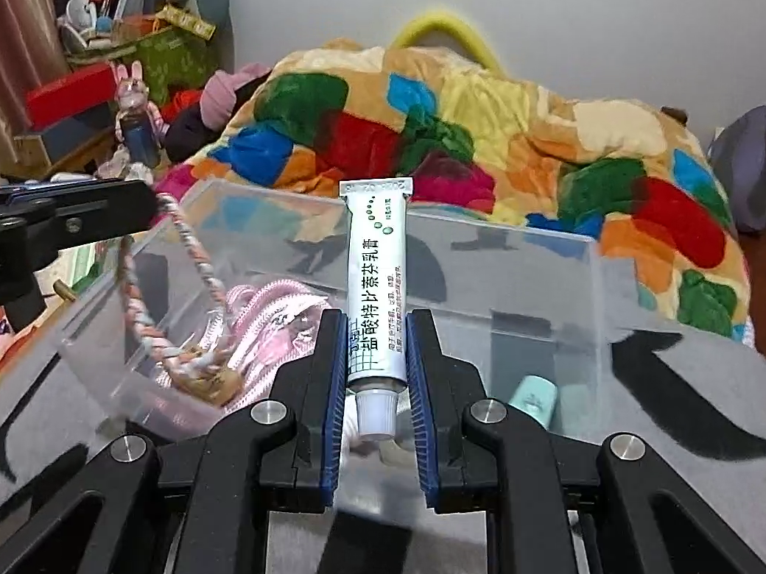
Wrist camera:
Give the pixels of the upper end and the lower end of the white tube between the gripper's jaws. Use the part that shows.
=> x=377, y=177 and x=375, y=439
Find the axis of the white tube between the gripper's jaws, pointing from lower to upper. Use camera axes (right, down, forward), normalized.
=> x=0.00, y=-0.87, z=0.49
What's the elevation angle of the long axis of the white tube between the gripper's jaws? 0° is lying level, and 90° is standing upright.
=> 17°.
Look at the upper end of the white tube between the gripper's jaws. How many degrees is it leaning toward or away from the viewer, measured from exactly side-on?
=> Away from the viewer by 29°.
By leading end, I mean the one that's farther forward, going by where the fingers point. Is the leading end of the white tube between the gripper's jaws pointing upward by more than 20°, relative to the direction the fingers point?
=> Yes.
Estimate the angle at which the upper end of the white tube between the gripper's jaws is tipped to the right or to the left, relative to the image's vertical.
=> To the right by 1°.
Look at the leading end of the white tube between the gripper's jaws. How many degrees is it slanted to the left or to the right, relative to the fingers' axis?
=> To the right by 1°.
